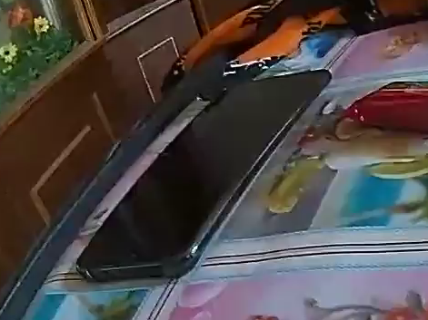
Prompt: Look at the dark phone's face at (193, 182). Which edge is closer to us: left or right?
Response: Right.

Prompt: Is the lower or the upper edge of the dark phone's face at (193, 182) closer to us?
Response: Lower.

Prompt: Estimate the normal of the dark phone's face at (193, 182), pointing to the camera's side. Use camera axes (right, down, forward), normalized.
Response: (-0.41, -0.82, -0.39)

